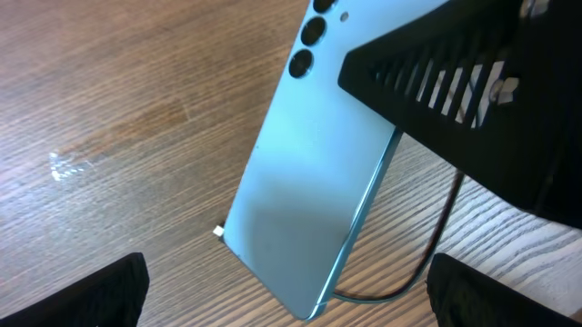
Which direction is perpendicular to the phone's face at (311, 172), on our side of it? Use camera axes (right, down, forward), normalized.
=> x=-0.64, y=-0.14, z=-0.76
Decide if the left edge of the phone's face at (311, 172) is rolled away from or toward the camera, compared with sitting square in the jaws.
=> away
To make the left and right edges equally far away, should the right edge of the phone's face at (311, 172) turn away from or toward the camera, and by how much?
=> turn it 36 deg away from the camera
